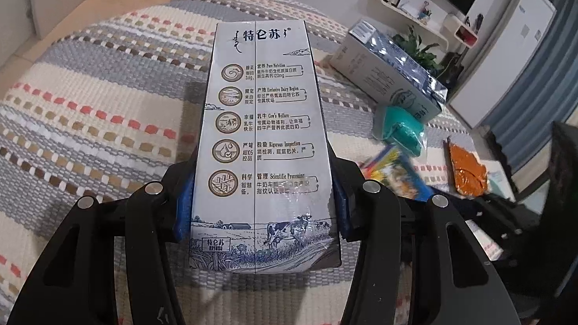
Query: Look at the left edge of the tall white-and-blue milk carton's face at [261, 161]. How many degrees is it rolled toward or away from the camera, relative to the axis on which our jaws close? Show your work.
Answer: Normal (right, down, forward): x=0.07, y=-0.30, z=-0.95
Line between the fingertips: x=0.99, y=-0.02, z=0.11
Result: away by 2°
